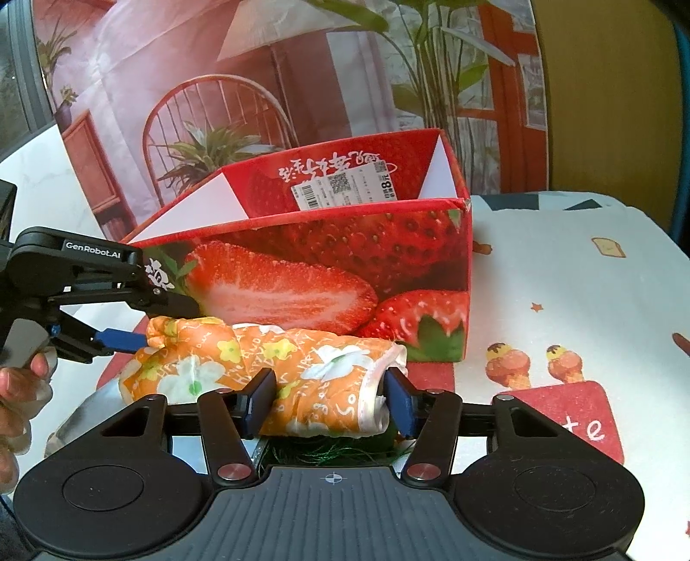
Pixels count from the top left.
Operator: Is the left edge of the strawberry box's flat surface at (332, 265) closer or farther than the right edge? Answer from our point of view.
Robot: farther
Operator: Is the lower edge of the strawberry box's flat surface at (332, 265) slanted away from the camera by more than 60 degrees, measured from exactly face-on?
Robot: no
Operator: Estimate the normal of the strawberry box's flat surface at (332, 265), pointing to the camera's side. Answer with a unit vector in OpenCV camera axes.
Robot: x=-0.22, y=0.60, z=-0.77
